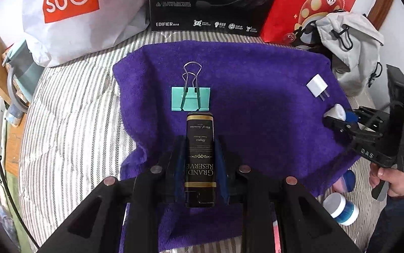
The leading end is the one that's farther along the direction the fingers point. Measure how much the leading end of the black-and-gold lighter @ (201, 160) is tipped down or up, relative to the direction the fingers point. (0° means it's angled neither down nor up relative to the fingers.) Up by 42 degrees
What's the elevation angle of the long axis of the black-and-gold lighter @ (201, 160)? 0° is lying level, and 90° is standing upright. 2 degrees
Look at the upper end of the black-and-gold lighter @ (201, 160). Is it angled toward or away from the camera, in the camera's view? Away
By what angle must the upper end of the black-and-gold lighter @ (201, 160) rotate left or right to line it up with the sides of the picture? 0 degrees
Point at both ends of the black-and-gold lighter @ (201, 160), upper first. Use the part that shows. (201, 112) and (200, 207)
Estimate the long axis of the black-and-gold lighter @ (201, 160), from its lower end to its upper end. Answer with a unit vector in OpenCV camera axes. x=0.00, y=-0.92, z=0.39
